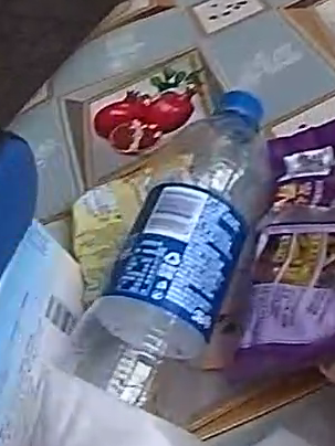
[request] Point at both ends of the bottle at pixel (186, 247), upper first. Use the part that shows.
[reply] (259, 98) and (112, 394)
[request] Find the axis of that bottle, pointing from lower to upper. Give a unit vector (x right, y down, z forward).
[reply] (0.40, -0.75, 0.53)
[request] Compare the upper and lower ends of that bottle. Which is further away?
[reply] Upper.
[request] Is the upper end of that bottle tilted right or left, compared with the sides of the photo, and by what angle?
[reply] Right by 27 deg.
